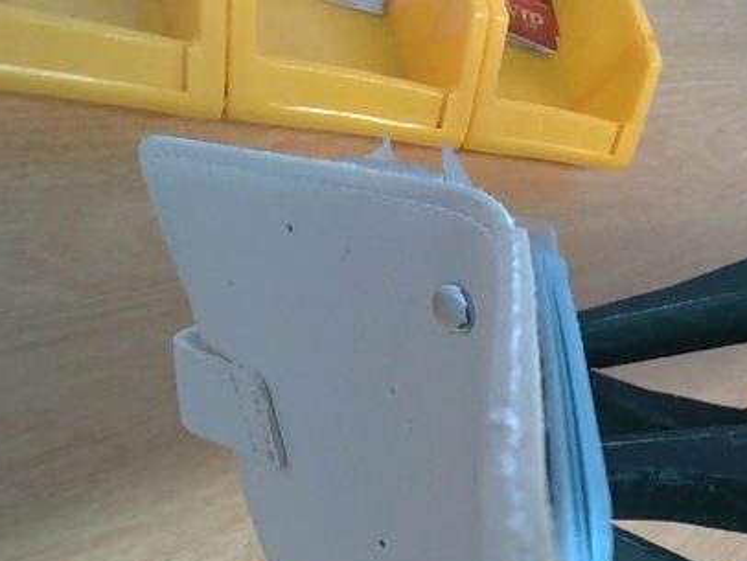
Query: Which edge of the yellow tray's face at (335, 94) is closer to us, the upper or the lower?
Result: Upper.
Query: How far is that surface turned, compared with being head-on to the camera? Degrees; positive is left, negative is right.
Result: -21
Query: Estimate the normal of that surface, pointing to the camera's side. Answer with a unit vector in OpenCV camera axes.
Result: (0.39, 0.46, -0.80)
